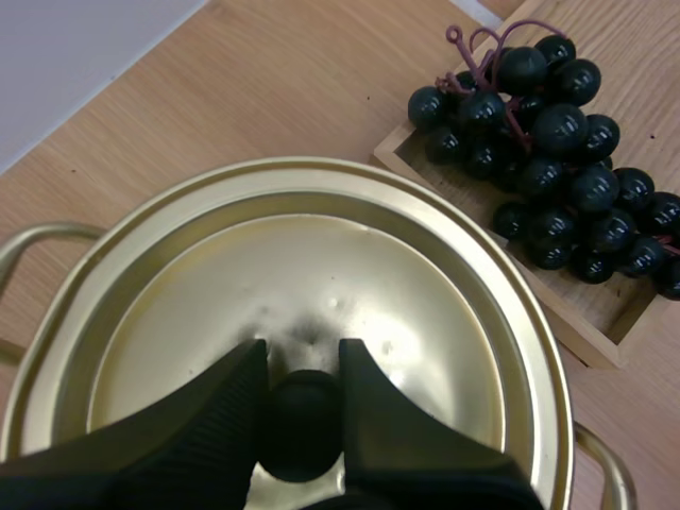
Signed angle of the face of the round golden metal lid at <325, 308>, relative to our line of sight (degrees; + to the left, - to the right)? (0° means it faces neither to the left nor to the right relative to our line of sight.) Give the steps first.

Normal (right, down, forward): [0.03, -0.17, -0.99]
Result: 0

